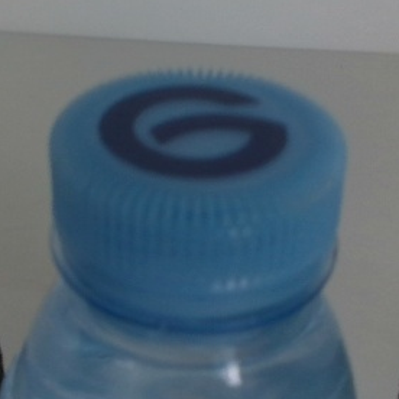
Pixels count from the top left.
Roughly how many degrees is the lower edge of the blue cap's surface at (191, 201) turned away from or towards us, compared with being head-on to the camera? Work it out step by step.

Normal (right, down, forward): (0.09, -0.78, -0.62)
Result: 51° towards

